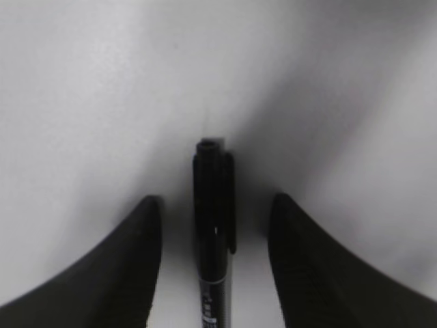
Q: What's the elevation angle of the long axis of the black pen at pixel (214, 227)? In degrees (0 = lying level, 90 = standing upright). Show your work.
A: Ends: lower (212, 327); upper (215, 140)
Axis, upper to lower (right, down, forward): x=-0.01, y=0.93, z=0.37
Up: x=0.00, y=0.40, z=-0.91
Result: 2 degrees.
